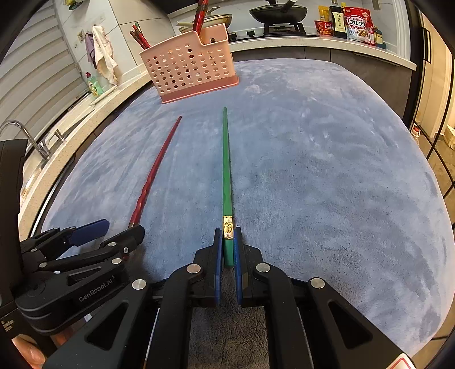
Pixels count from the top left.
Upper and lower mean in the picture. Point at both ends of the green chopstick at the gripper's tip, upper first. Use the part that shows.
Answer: (x=225, y=106) and (x=229, y=267)
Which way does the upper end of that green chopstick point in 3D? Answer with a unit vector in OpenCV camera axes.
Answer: x=-0.02, y=-0.75, z=0.66
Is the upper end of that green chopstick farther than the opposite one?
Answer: Yep
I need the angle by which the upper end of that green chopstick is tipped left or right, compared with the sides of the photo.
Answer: Left by 1°
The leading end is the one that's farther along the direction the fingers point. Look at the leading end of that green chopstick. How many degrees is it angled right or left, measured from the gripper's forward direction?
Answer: Left by 2°
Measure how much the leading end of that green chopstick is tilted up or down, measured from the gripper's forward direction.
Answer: Up by 36°
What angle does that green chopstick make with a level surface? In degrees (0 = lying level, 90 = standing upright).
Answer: 2°
